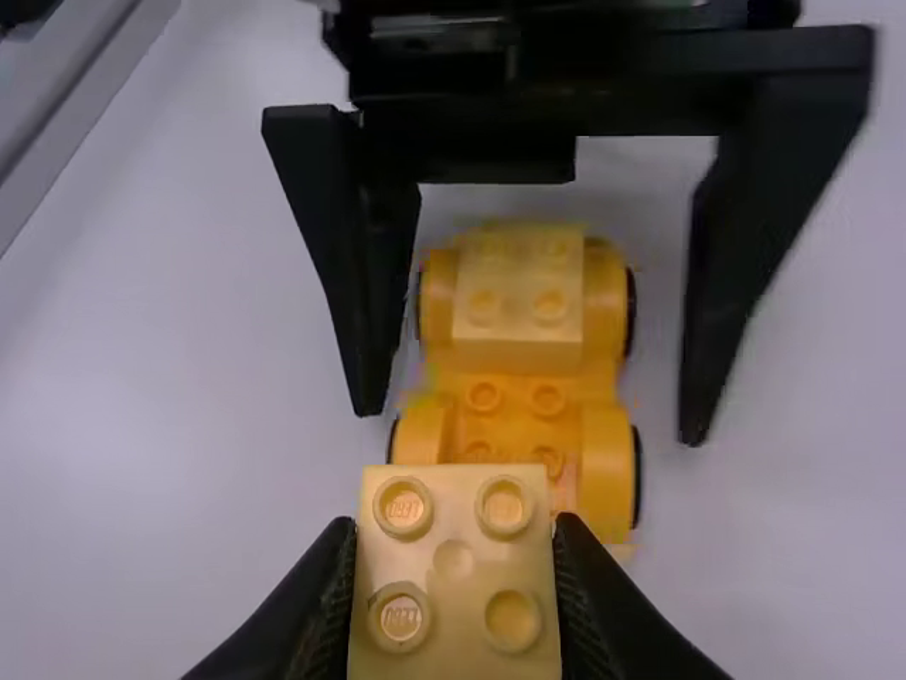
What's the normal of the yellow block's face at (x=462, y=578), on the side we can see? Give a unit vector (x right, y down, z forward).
[-0.03, -0.44, -0.90]
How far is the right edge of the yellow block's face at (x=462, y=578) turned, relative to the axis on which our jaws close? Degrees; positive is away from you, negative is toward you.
-1
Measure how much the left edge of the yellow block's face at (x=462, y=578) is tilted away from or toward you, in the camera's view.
Away by 1°.
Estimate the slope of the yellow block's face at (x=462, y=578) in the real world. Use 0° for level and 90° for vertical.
8°.
